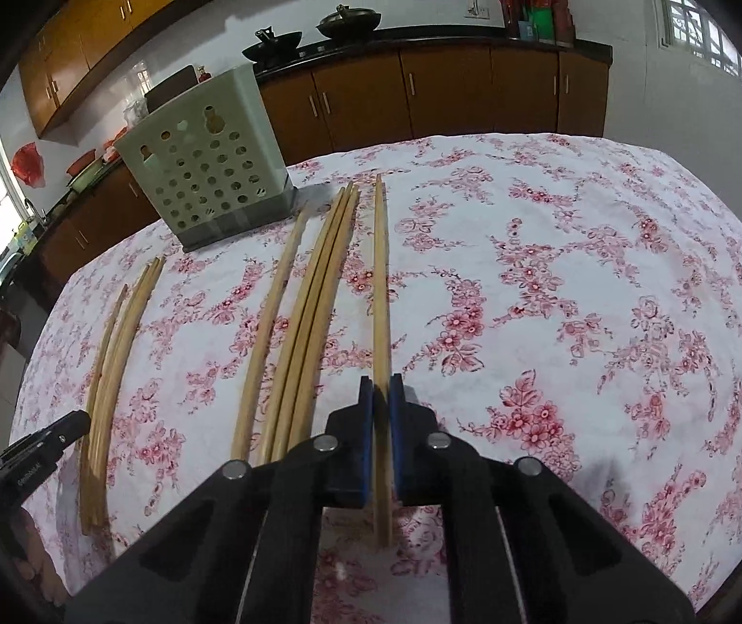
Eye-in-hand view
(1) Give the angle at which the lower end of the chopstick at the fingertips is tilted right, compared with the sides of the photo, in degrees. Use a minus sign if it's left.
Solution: 0
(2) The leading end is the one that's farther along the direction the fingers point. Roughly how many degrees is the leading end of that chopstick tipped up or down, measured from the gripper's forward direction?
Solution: 37 deg up
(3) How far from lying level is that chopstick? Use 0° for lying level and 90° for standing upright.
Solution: 1 deg
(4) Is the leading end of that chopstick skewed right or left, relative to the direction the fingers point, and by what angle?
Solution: 0 deg
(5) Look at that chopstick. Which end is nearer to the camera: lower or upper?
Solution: lower
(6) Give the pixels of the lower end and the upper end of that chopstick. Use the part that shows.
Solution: x=381, y=547 and x=380, y=174
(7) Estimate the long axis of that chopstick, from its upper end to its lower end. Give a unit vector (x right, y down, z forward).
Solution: [-0.02, 0.78, -0.62]
